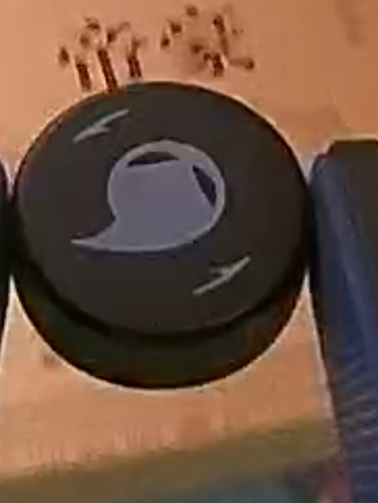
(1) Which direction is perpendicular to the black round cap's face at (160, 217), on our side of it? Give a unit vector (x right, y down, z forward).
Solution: x=0.02, y=-0.48, z=-0.88
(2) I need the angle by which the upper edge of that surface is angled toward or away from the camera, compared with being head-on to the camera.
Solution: 30° away from the camera
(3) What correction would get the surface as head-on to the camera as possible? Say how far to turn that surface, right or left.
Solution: 0°
